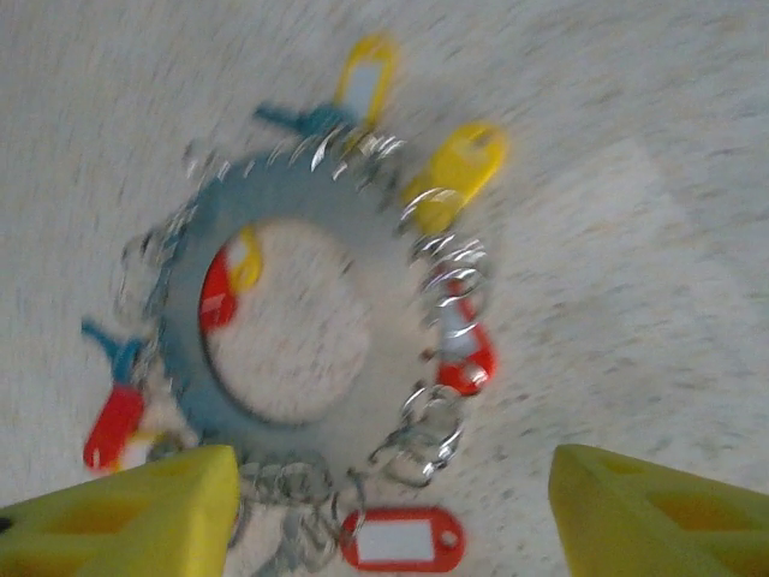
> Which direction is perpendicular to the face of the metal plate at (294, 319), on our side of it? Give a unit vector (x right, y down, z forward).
x=-0.35, y=-0.05, z=-0.93
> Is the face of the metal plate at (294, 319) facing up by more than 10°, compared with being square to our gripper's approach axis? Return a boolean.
true
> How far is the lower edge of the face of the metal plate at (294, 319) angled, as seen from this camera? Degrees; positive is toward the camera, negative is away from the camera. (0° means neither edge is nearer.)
0
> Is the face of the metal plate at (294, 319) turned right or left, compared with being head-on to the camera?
left
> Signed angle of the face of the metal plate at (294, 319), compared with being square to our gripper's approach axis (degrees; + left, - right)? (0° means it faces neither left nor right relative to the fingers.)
22
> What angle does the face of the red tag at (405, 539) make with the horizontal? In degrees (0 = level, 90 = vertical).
1°
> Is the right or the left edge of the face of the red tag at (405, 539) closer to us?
the right edge
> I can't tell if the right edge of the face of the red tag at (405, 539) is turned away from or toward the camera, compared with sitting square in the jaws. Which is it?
toward the camera
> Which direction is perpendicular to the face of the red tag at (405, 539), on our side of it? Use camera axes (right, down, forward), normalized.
x=-0.38, y=-0.07, z=-0.92
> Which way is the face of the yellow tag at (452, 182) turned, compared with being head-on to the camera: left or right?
left
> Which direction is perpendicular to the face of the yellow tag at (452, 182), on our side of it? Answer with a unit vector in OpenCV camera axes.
x=-0.39, y=-0.03, z=-0.92
